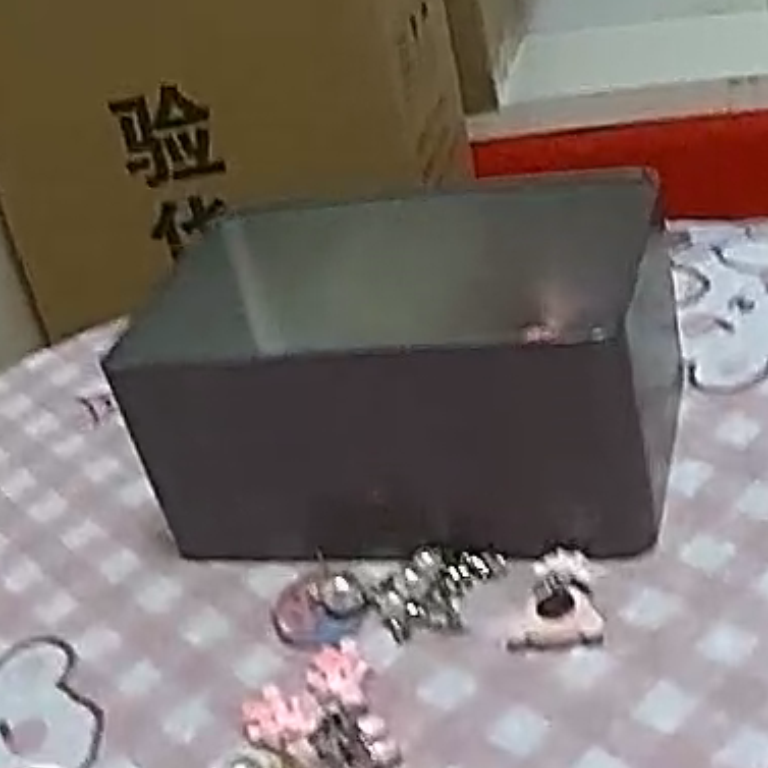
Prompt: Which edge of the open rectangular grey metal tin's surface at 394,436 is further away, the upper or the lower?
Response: Lower.

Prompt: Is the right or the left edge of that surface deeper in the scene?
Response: Left.

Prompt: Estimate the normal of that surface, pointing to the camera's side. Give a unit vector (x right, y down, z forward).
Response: x=-0.26, y=0.56, z=-0.79

